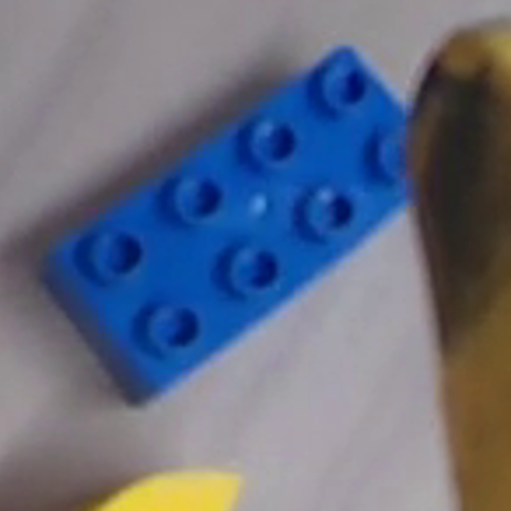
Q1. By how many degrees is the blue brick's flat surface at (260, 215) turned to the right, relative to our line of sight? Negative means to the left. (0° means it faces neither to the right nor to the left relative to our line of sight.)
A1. 14

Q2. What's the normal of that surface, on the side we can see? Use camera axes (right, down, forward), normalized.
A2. x=0.23, y=-0.21, z=-0.95

